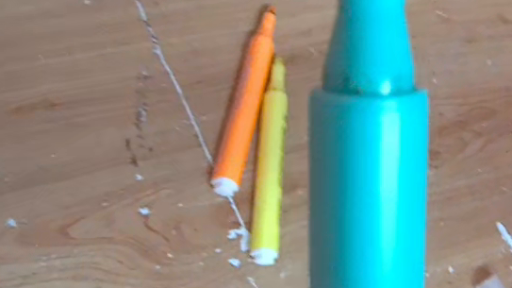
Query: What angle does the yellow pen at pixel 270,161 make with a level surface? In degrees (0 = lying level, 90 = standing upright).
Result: 1 deg
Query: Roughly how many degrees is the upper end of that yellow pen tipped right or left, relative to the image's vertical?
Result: Right by 4 deg
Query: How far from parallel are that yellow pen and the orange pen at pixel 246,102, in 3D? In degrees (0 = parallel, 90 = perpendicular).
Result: 10 deg
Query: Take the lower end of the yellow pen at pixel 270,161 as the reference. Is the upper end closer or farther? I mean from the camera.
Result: Farther
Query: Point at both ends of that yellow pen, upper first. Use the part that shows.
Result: 277,57 and 263,265
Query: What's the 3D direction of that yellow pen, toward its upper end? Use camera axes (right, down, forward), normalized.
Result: [0.07, -0.90, 0.42]
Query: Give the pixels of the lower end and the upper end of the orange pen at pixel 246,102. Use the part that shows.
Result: 221,195 and 272,8
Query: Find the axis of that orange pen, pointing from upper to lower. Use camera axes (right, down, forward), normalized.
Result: [-0.24, 0.87, -0.43]
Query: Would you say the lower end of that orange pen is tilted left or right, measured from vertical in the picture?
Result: Left
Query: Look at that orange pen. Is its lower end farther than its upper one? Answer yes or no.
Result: No
